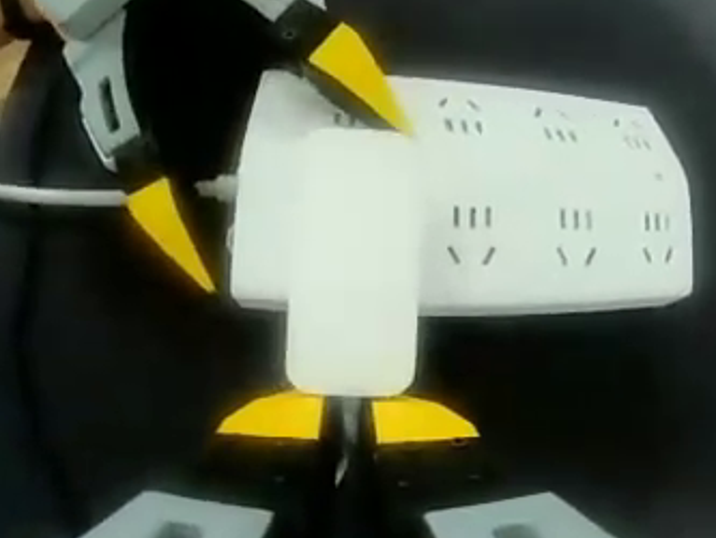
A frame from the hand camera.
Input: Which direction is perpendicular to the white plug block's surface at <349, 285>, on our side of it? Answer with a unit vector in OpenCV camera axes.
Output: [-0.02, -0.03, -1.00]
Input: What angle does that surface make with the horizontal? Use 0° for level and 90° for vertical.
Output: 13°
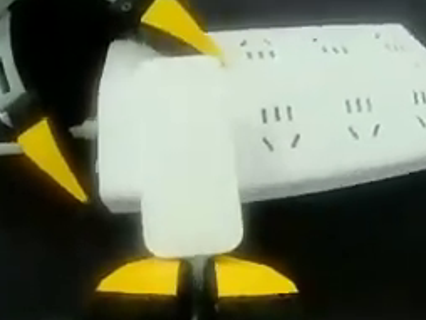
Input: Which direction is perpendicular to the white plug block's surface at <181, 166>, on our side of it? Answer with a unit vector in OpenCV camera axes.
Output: [-0.01, -0.15, -0.99]
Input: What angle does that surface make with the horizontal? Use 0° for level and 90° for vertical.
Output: 19°
